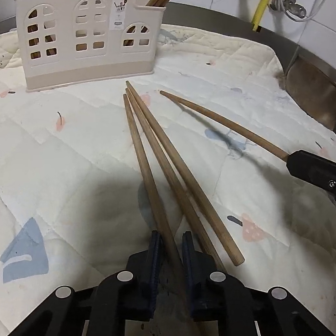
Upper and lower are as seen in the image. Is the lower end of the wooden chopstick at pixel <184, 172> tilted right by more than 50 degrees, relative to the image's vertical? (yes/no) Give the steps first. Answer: Ends: lower <240, 264>; upper <126, 81>
Result: no
